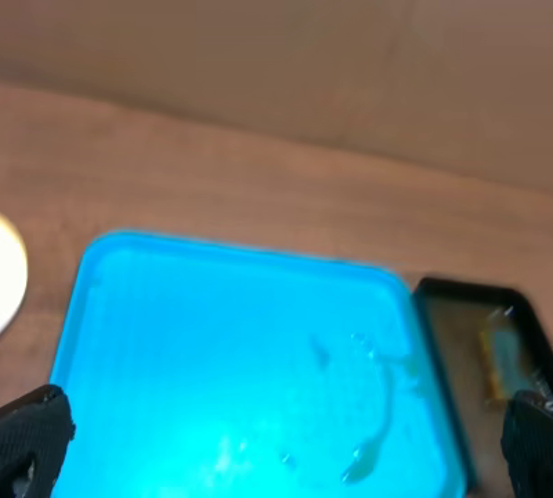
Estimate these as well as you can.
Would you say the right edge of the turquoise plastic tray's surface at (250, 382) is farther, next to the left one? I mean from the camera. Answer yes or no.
Yes
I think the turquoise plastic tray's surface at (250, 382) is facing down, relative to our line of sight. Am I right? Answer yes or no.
No
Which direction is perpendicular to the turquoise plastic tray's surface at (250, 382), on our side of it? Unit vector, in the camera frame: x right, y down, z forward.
(0.29, -0.62, -0.73)
